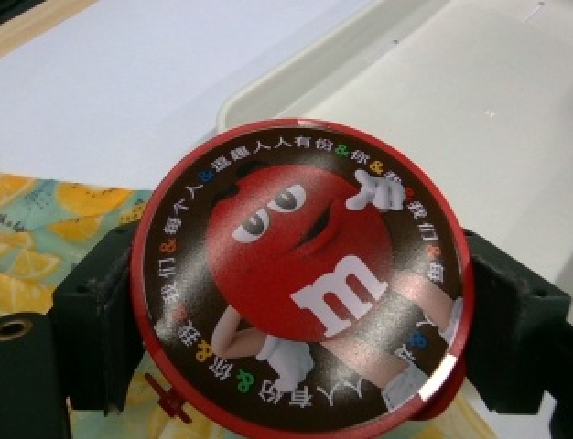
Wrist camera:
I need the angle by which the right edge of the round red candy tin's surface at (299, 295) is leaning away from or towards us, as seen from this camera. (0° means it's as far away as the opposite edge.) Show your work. Normal (right, down, forward): (0.09, -0.40, -0.91)
Result: Away from us by 7°
